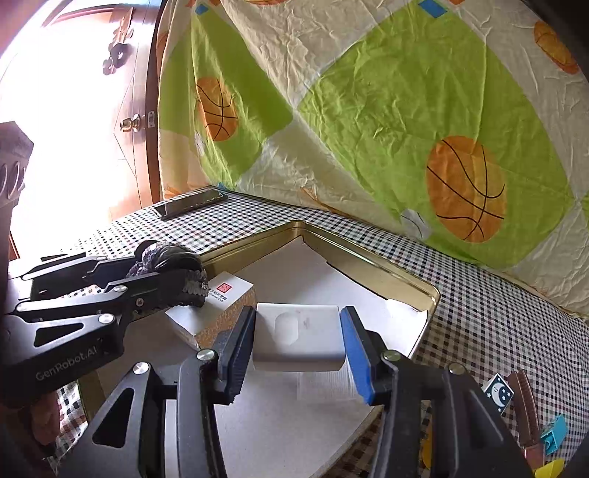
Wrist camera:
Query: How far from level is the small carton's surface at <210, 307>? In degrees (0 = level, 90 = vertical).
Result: 2°
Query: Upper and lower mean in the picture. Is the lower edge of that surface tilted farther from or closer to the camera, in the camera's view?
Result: closer to the camera
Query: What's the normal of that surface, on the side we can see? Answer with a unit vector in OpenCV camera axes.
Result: x=0.12, y=-0.87, z=-0.48
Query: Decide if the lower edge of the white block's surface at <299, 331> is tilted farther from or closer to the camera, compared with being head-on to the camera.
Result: closer to the camera
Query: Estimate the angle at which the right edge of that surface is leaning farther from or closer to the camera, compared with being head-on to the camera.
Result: farther from the camera by 4°
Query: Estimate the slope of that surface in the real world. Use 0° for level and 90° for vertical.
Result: 10°
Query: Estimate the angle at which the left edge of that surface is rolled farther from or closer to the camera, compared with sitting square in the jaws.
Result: closer to the camera by 3°
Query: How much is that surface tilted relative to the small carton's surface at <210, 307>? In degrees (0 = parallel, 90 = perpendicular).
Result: 12°
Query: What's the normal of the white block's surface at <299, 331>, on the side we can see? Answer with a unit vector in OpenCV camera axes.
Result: x=0.05, y=-0.77, z=-0.64
